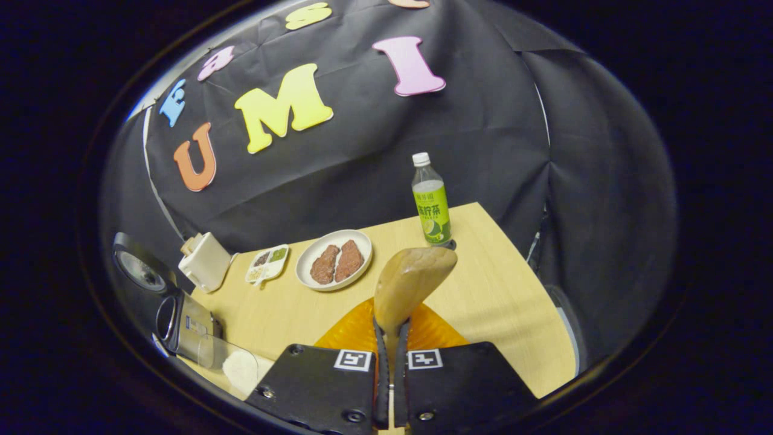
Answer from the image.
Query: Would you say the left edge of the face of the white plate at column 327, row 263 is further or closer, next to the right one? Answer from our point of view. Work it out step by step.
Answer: Normal (right, down, forward): x=-0.32, y=-0.79, z=-0.53
Result: Further
